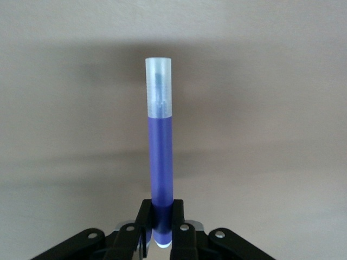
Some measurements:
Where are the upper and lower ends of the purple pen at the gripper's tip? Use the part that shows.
x=157, y=57 and x=164, y=247
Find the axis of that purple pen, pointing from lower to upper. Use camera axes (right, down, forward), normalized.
x=-0.02, y=-0.97, z=-0.23
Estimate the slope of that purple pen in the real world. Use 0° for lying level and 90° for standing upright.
13 degrees.
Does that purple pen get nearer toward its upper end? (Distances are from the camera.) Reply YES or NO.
YES
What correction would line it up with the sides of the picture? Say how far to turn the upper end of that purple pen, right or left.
Turn it 2 degrees right.
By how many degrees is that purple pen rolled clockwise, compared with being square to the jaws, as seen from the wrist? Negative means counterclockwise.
0
